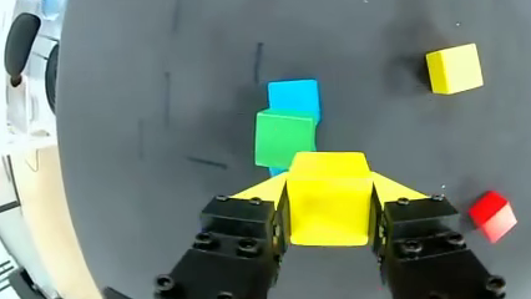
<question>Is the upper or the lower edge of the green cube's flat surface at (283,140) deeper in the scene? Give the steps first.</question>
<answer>Normal (right, down, forward): [-0.26, 0.21, -0.94]
Result: lower</answer>
